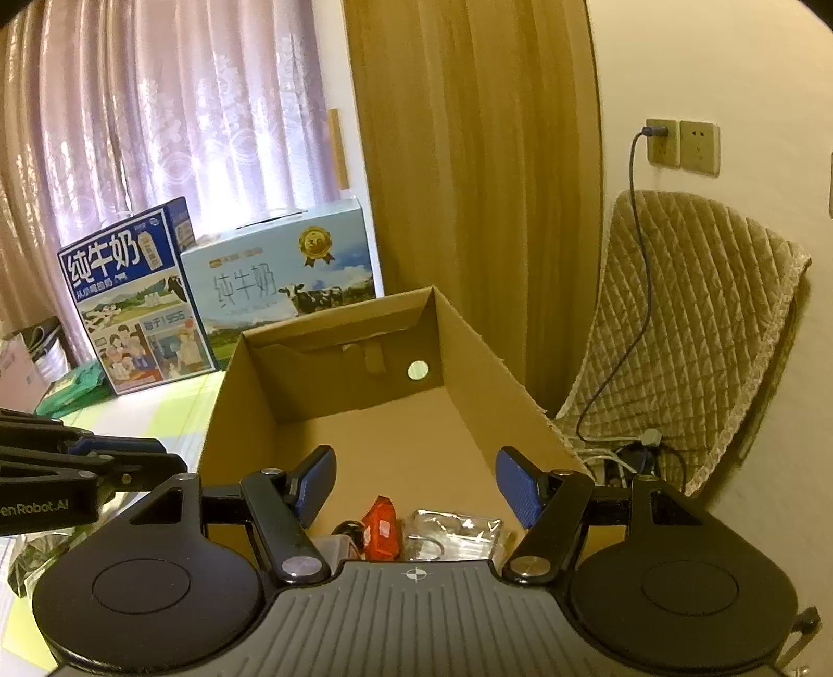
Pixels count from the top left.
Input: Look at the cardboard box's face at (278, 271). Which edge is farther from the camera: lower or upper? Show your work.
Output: Normal (right, down, forward): x=0.21, y=0.41, z=-0.89
Result: lower
